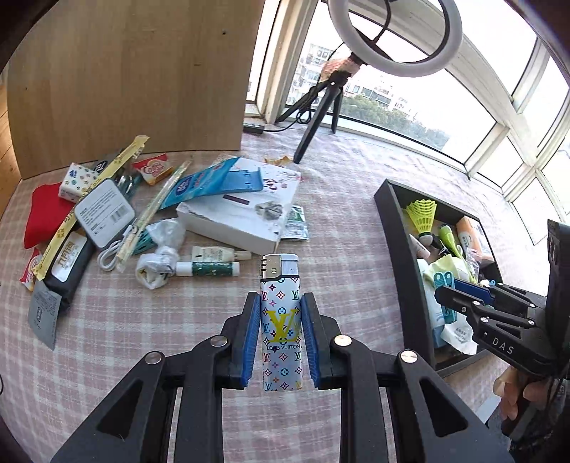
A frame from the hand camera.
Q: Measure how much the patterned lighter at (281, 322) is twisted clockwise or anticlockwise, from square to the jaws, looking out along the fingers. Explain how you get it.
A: Ends: upper (280, 253); lower (283, 391)
Axis, lower to upper (right, down, forward): [-0.03, -0.96, 0.28]
Fingers: [-0.03, -0.22, 0.98]
Result: 2 degrees anticlockwise
